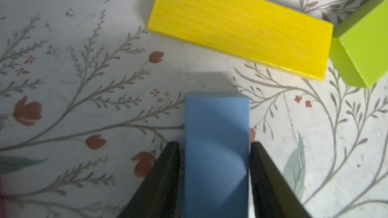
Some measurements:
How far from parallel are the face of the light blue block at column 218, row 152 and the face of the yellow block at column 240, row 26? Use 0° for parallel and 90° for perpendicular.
4°.
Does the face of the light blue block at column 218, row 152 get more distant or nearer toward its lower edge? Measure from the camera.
More distant.
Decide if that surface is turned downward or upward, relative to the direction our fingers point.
Up.
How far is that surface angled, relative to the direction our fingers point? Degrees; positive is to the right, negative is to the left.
8
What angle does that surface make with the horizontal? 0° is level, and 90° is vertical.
4°.
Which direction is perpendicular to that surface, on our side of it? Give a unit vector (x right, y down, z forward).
[0.02, 0.21, -0.98]
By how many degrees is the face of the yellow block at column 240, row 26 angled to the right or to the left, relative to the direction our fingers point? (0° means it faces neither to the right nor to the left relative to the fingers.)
12° right.
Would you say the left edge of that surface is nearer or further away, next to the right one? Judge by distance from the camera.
Nearer.
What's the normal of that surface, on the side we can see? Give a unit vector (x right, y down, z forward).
[0.09, 0.22, -0.97]
